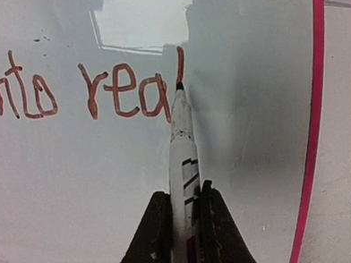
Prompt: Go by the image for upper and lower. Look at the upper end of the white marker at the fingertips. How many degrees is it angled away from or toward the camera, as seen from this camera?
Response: away by 46°

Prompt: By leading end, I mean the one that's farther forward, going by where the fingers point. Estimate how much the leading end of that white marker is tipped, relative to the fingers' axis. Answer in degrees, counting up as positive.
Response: -1

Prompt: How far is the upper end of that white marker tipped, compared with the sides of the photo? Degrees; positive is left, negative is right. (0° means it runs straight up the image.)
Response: 1

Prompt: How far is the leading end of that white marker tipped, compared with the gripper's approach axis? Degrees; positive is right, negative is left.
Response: -1

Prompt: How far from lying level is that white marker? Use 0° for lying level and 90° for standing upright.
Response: 20°

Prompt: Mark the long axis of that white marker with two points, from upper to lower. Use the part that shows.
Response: <182, 82> and <186, 262>

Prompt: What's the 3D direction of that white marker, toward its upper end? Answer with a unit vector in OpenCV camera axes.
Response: x=0.01, y=-0.65, z=0.76

